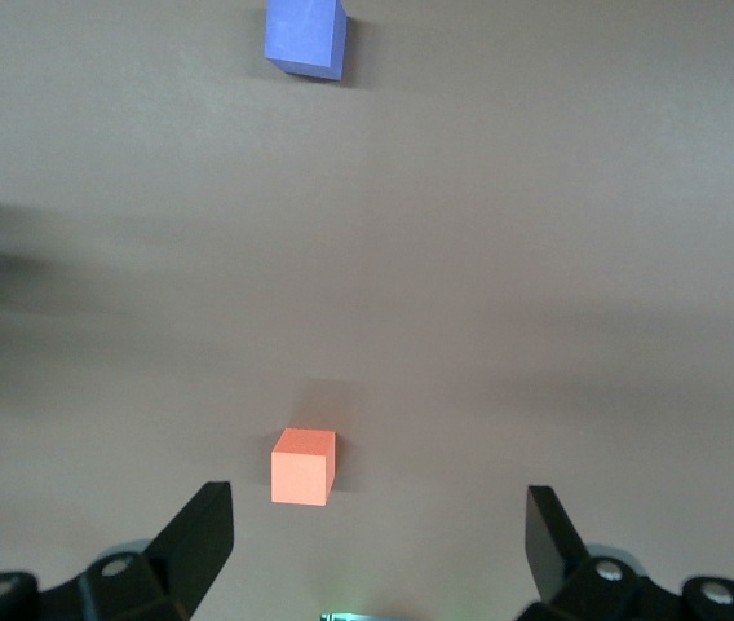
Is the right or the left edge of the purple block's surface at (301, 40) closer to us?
Right

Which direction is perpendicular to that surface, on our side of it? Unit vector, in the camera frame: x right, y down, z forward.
x=-0.12, y=0.29, z=-0.95

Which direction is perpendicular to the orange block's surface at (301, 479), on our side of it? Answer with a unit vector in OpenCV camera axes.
x=-0.09, y=0.21, z=-0.97

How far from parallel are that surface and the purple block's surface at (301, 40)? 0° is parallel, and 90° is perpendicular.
5 deg

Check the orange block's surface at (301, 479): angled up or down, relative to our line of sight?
Down

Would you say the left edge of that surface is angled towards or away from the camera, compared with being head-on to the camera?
Away

